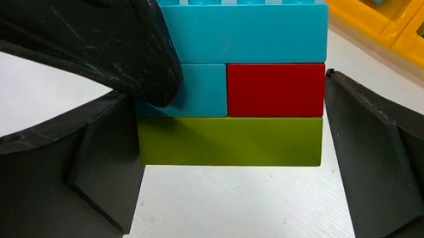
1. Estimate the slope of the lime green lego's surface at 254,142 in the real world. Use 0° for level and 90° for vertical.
44°.
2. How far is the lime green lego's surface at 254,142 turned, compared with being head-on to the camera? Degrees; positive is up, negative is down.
-38
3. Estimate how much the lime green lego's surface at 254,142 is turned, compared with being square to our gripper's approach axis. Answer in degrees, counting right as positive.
-2
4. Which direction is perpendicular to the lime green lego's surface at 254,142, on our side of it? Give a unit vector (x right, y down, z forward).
[-0.12, 0.56, -0.82]
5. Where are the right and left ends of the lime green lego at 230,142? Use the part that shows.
323,142 and 135,142
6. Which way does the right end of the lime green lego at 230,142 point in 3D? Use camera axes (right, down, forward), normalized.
[0.99, 0.01, -0.16]
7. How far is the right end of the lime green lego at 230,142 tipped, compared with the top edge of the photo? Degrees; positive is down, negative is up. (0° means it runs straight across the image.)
0
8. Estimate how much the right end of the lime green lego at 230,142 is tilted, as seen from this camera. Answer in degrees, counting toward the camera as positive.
6
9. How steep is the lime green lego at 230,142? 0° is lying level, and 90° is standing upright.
3°.
